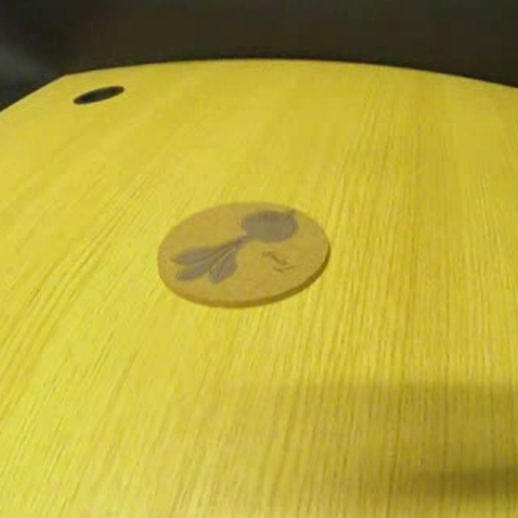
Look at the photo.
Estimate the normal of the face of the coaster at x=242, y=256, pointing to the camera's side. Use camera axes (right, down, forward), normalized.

(-0.06, -0.77, -0.64)

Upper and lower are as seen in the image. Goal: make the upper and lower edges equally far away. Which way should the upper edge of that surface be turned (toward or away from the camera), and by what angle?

Turn it toward the camera by 50 degrees.

